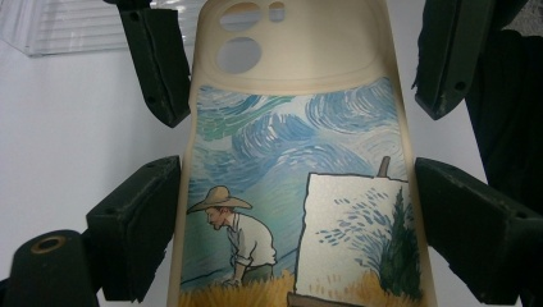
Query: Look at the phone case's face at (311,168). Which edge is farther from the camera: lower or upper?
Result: the upper edge
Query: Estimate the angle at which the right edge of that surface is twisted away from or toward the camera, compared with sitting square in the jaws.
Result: 0 degrees
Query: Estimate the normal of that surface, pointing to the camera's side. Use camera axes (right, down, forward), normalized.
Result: (0.00, -0.33, -0.94)
